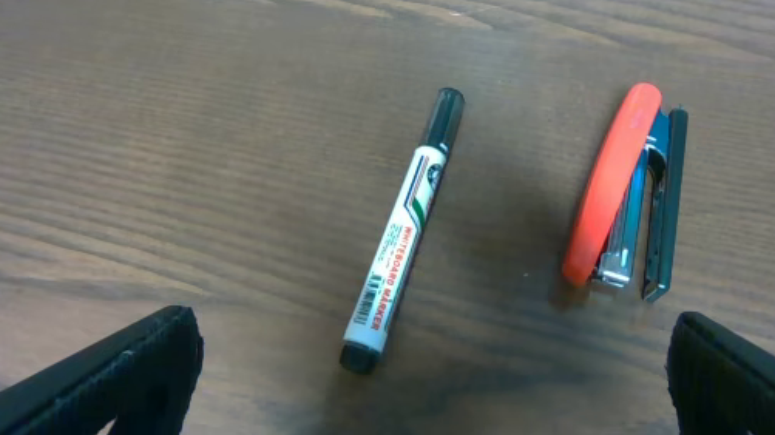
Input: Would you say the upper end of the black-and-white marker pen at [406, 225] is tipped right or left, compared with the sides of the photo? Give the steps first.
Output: Ends: upper [456, 90]; lower [352, 370]
Result: right
